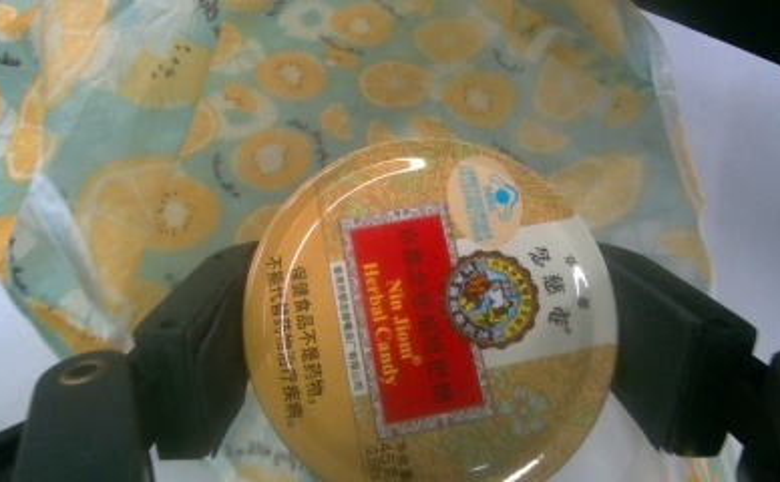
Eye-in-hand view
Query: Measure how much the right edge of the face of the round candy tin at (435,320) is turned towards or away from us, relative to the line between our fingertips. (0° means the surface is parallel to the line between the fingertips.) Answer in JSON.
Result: {"direction": "away", "degrees": 2}
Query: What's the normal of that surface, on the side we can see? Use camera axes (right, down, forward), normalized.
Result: x=0.06, y=-0.19, z=-0.98
